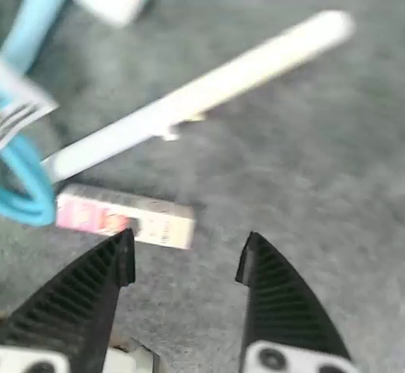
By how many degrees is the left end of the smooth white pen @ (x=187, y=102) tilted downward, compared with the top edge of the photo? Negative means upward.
27
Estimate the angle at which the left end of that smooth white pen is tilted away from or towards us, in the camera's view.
Away by 1°
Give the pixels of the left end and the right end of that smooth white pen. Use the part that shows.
(x=47, y=173) and (x=351, y=18)
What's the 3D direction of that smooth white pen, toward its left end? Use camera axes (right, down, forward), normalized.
x=-0.91, y=0.42, z=0.08
